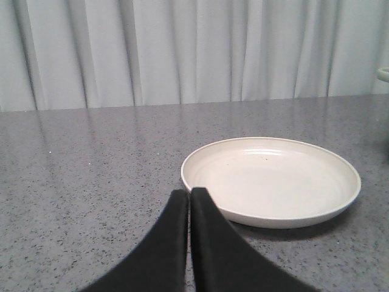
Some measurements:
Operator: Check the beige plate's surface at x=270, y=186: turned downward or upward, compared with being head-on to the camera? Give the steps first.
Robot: Normal (right, down, forward): x=-0.06, y=-0.91, z=-0.41
Result: Upward
